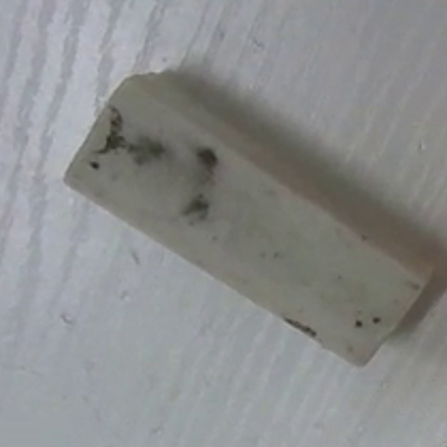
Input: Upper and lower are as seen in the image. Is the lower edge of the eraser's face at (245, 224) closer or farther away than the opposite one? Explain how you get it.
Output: Normal (right, down, forward): (-0.29, 0.25, -0.92)
Result: Farther away
